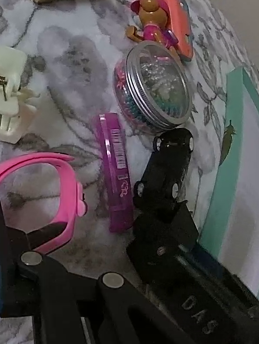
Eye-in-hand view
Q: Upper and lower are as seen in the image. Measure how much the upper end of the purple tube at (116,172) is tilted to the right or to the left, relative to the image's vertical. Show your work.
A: Ends: upper (106,112); lower (122,232)
Result: 8 degrees to the left
